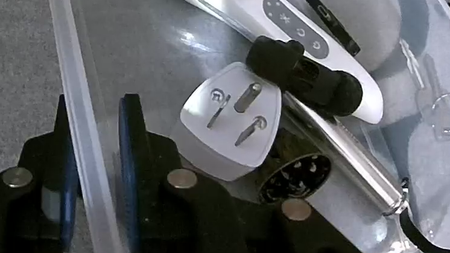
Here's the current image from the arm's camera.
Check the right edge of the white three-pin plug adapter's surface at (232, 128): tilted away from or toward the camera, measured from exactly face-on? Away from the camera.
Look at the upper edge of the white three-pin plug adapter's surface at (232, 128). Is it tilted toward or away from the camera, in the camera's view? Away from the camera.
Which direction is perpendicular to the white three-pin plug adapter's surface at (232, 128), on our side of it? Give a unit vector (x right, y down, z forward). x=0.25, y=-0.32, z=-0.91
